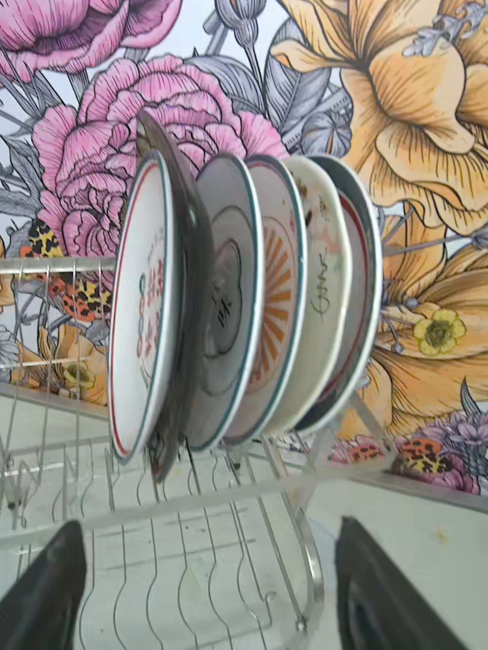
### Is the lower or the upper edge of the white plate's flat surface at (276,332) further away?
Upper.

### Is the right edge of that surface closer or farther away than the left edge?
Closer.

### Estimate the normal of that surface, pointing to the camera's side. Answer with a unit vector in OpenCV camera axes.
x=-0.88, y=-0.15, z=-0.45

